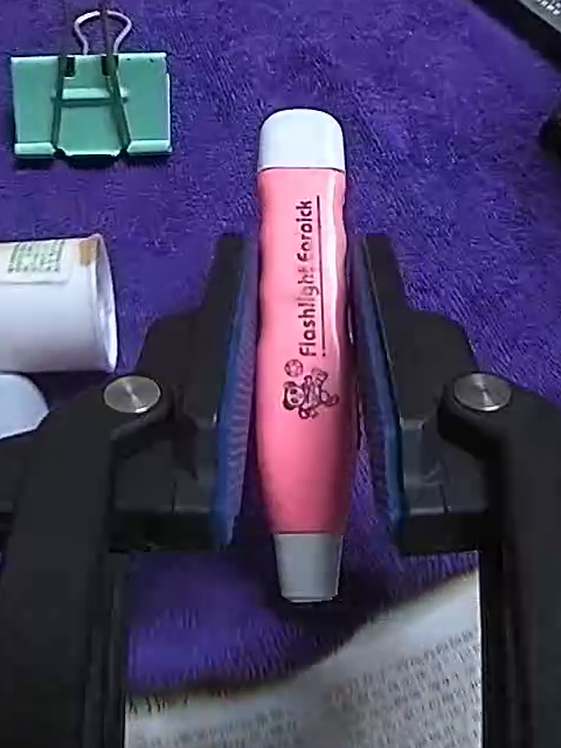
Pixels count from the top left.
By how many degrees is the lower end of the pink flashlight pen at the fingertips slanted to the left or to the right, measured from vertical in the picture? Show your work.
Ends: lower 312,604; upper 294,108
Result: 2° to the right

